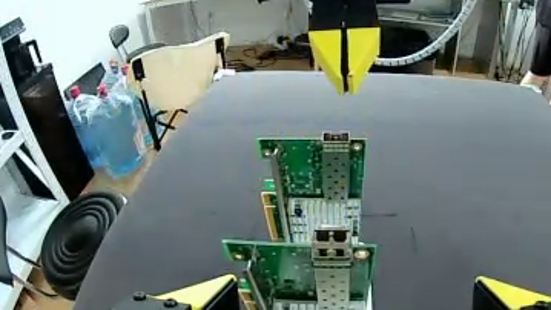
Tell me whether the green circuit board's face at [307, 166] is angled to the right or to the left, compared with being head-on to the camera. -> left
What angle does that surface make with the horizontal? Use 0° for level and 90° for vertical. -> 85°
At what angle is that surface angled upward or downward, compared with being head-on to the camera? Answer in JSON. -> {"direction": "down", "degrees": 35}
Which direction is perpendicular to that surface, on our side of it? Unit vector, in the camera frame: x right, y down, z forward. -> [-0.23, 0.53, -0.82]
